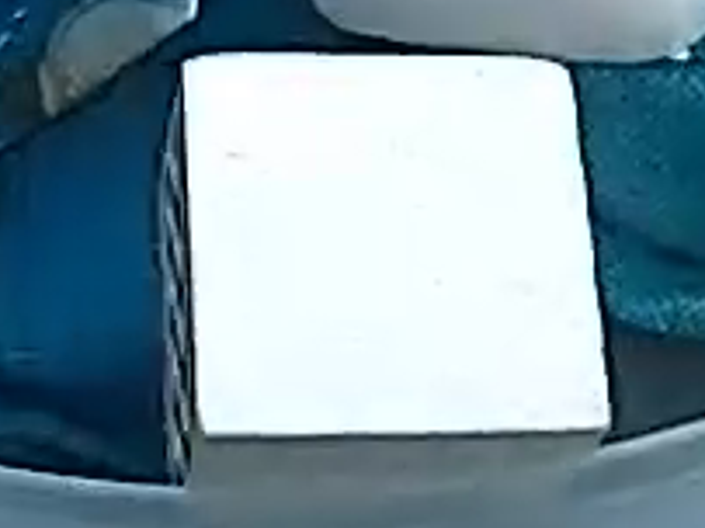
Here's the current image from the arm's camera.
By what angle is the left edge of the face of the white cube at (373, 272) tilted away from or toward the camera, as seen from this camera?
7° toward

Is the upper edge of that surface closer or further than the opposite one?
Further

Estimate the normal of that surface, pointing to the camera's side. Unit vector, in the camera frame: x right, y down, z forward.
x=0.12, y=-0.31, z=-0.94

